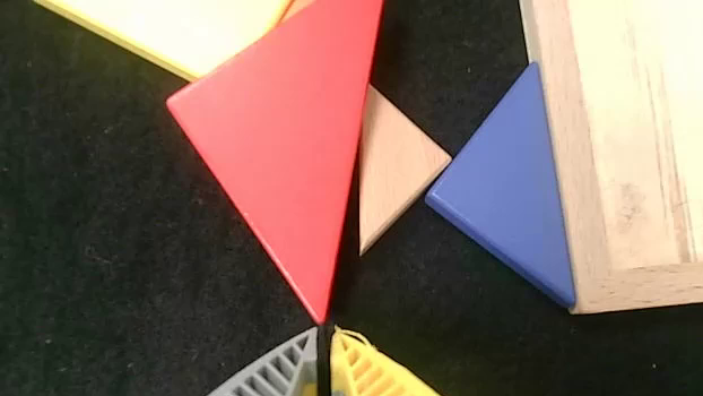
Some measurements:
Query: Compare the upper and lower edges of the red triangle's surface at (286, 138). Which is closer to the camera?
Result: Lower.
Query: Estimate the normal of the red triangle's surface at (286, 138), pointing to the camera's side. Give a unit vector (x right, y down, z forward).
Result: (0.03, -0.22, -0.97)
